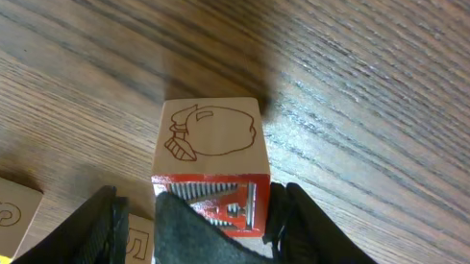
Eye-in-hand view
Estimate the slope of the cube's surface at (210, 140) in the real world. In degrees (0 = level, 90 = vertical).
89°
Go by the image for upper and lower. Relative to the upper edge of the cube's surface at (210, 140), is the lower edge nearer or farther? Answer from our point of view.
Nearer
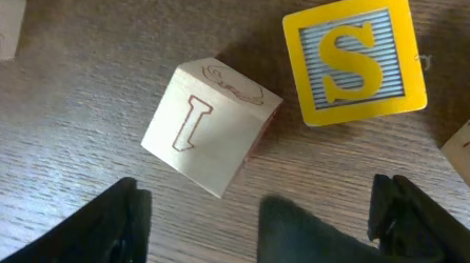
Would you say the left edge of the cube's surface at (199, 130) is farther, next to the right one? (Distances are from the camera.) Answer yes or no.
Yes
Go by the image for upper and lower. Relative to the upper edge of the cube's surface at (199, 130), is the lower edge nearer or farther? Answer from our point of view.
Farther
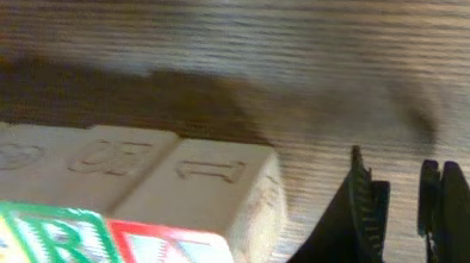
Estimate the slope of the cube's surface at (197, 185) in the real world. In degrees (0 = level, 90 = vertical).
90°
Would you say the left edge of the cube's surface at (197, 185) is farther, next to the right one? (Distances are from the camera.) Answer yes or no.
Yes
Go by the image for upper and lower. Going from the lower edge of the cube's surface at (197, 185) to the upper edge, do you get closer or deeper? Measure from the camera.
Deeper
